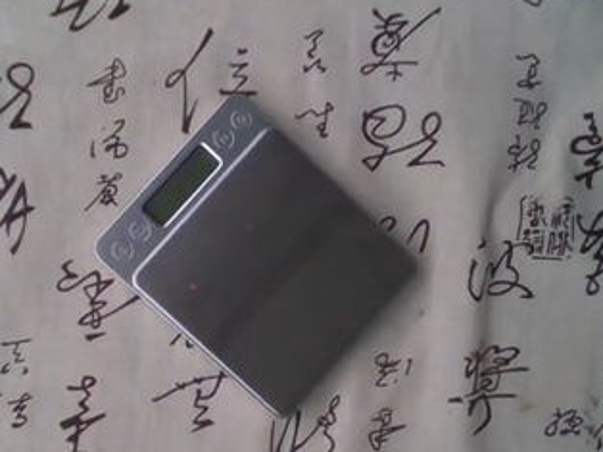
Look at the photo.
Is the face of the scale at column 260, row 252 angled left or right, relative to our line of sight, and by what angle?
8° right
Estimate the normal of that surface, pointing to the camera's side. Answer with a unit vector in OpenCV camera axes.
(0.18, -0.05, -0.98)
